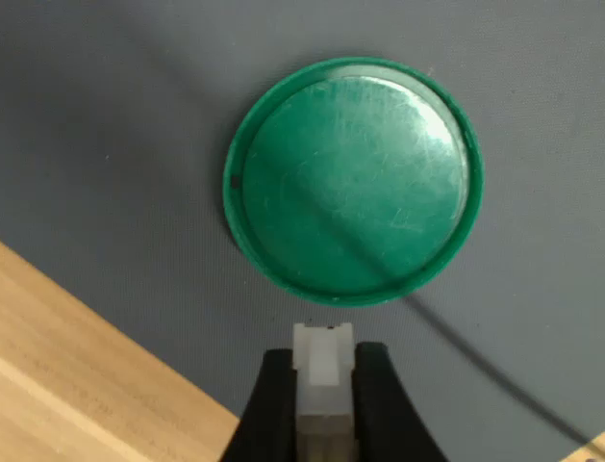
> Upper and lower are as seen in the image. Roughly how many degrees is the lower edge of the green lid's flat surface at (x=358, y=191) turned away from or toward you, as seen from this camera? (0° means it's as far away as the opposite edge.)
Away by 17 degrees.
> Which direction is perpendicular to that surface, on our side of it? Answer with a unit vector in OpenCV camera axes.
(0.03, 0.36, -0.93)
